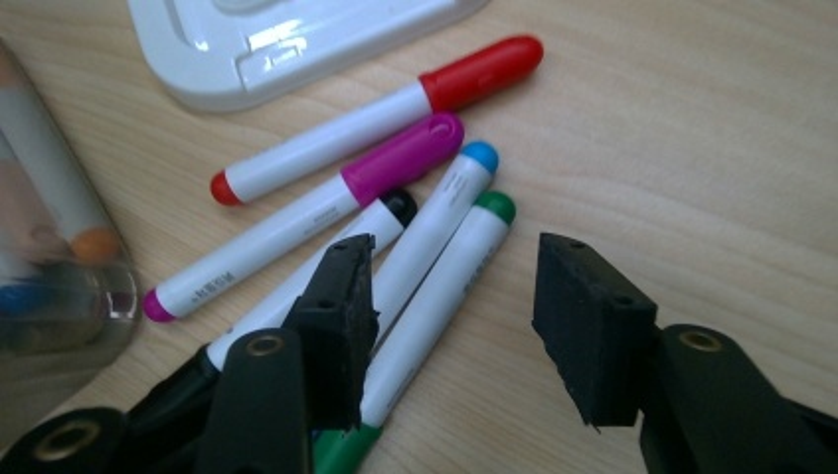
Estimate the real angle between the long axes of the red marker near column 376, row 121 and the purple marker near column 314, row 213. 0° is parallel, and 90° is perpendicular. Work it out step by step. Ends: left column 214, row 195; right column 542, row 47
Axis, right to left (right, down, forward): [-0.92, 0.39, 0.07]
Other ends: right column 461, row 125; left column 146, row 313
Other axis, left to right: [0.86, -0.51, -0.02]
Result: 8°
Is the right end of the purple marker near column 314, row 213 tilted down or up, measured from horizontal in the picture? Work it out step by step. Ends: right column 461, row 125; left column 146, row 313
Result: up
